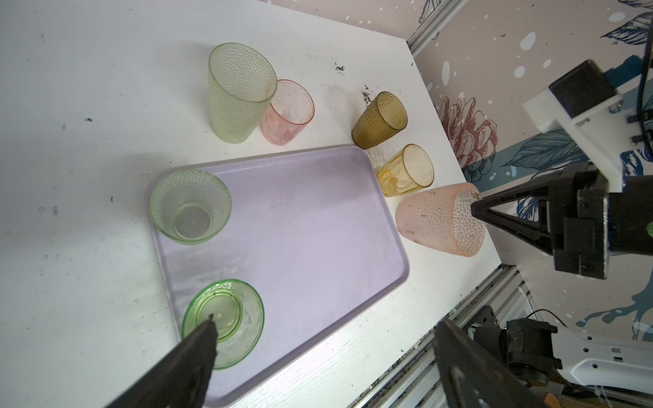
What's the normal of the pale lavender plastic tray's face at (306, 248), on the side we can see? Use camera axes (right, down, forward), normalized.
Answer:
x=0.48, y=-0.29, z=-0.83
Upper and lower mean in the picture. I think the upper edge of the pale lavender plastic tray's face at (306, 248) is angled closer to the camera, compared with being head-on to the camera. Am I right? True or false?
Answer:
False.
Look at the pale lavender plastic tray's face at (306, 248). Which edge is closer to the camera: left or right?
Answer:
Left.
